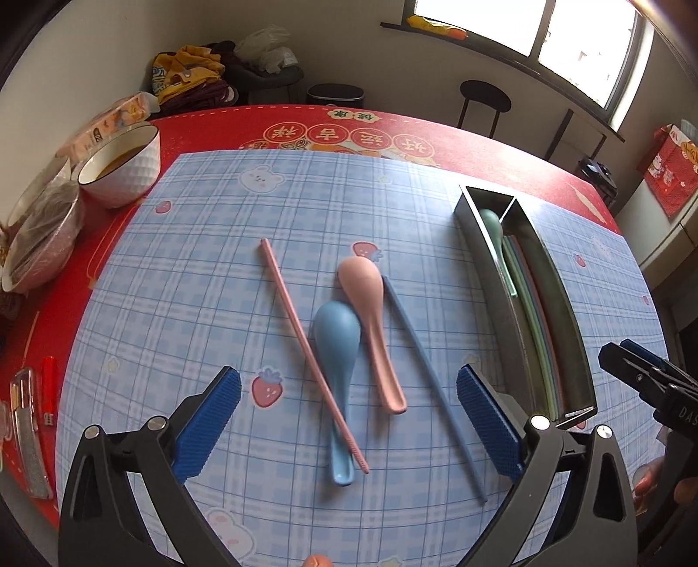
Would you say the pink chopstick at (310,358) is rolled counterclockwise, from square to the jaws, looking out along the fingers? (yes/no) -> yes
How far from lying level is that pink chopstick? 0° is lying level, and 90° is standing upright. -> 1°
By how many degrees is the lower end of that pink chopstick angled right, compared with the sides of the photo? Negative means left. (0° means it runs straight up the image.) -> 24
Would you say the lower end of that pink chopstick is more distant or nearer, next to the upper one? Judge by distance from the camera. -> nearer
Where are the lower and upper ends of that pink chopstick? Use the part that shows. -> (367,473) and (263,238)
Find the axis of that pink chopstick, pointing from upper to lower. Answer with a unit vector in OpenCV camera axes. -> [0.43, 0.77, -0.47]
